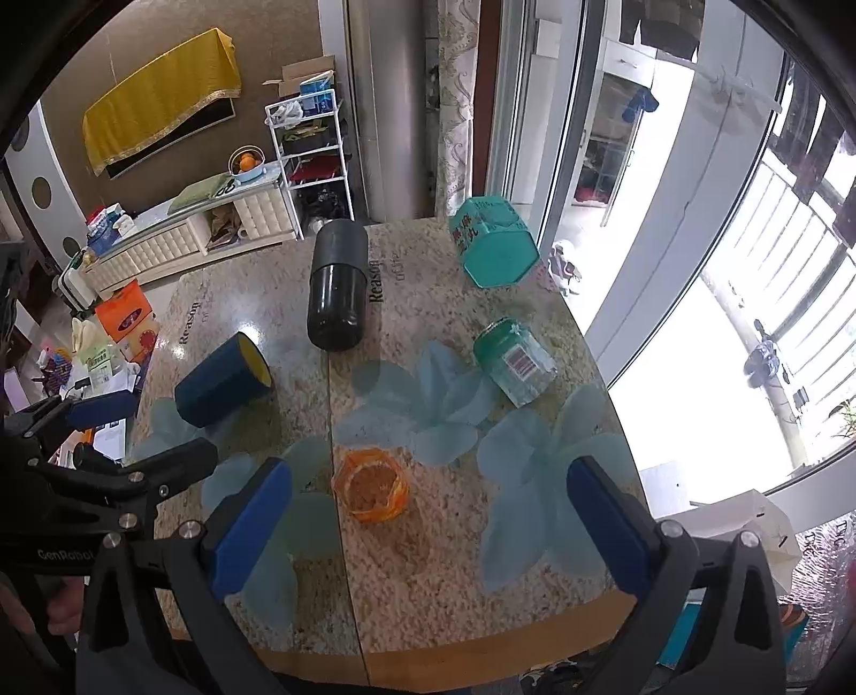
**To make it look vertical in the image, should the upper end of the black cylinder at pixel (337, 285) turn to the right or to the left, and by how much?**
Turn it 3 degrees left.

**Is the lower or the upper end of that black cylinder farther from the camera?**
Upper.

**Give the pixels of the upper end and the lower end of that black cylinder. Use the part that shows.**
(343, 219) and (335, 351)

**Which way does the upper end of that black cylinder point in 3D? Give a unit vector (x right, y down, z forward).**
[-0.10, -0.90, 0.42]

